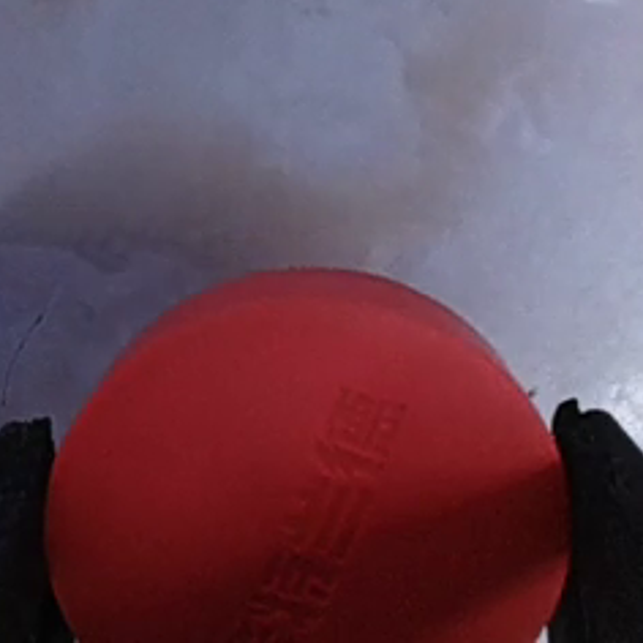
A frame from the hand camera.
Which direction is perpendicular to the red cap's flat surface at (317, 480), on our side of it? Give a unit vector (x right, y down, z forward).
[0.00, 0.06, -1.00]
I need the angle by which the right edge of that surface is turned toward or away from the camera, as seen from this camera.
0 degrees
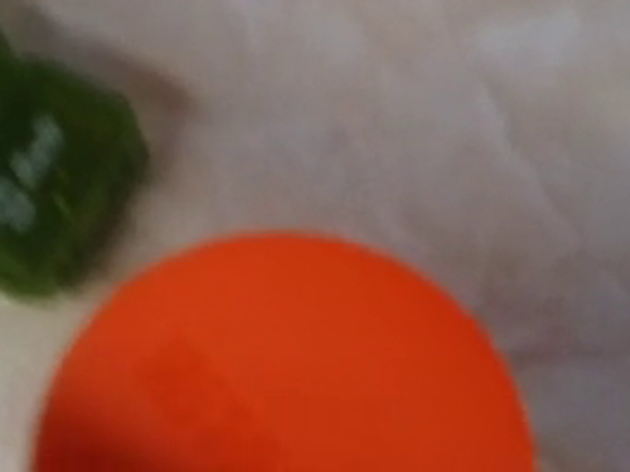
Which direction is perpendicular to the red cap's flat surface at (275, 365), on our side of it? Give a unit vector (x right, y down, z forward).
[-0.06, -0.20, -0.98]
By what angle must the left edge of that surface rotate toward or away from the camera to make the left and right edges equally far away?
turn it 5 degrees toward the camera
